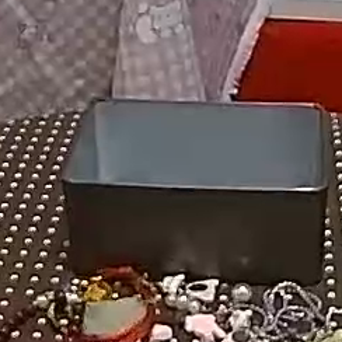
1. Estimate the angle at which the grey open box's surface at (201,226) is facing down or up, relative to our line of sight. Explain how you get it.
Normal (right, down, forward): x=-0.12, y=0.53, z=-0.84
Result: 36° down
